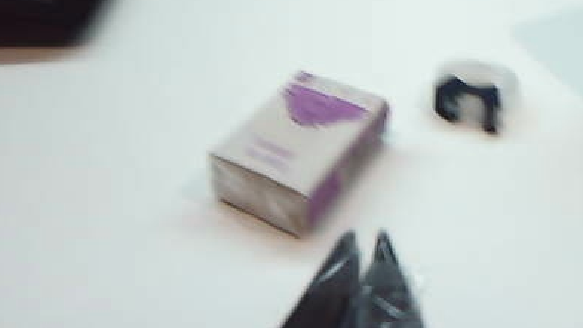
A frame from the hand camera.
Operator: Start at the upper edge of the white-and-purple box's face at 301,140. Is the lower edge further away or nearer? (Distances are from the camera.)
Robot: Nearer
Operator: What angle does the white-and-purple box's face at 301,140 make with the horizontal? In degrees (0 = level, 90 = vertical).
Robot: 2°
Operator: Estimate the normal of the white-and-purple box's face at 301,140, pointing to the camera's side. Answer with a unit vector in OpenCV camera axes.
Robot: [-0.05, -0.72, -0.69]
